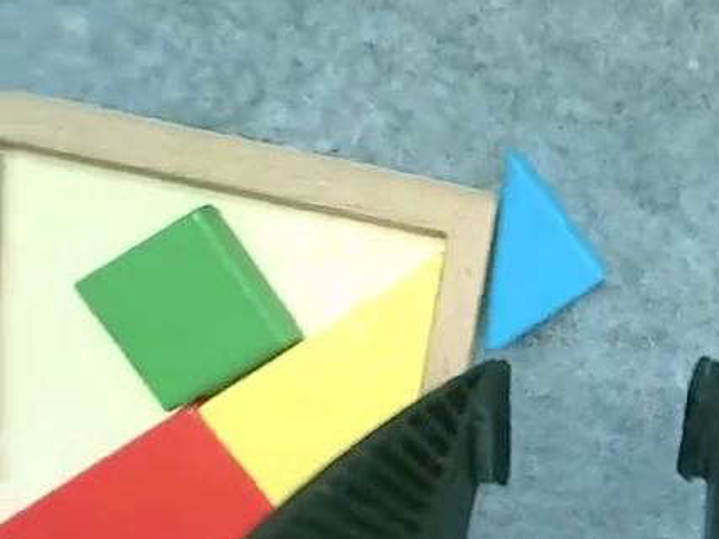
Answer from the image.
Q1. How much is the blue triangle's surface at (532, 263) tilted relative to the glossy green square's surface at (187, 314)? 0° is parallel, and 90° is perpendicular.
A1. 4 degrees.

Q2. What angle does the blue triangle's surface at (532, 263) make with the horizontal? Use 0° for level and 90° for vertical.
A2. 4 degrees.

